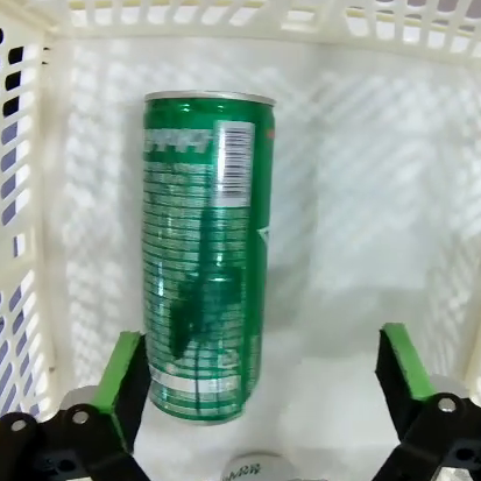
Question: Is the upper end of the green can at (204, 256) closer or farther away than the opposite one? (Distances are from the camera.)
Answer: closer

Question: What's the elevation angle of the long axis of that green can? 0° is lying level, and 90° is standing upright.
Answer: 2 deg

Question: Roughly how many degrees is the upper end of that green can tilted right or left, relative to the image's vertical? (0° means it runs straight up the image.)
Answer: right by 2 deg

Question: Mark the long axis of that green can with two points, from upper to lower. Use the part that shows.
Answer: (211, 91) and (202, 422)

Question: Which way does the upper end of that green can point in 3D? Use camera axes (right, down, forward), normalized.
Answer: [0.05, -0.98, -0.20]

